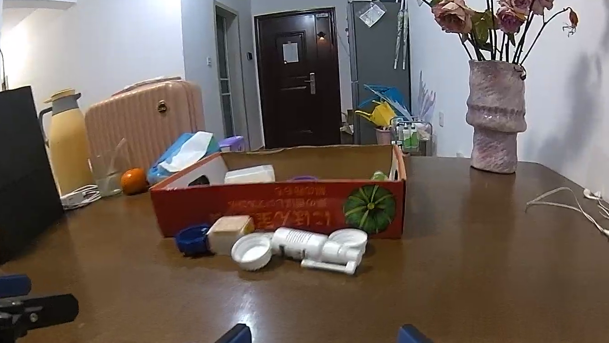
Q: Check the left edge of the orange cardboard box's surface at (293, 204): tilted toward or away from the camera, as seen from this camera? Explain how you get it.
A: Normal (right, down, forward): (-0.20, 0.26, -0.94)
Result: away
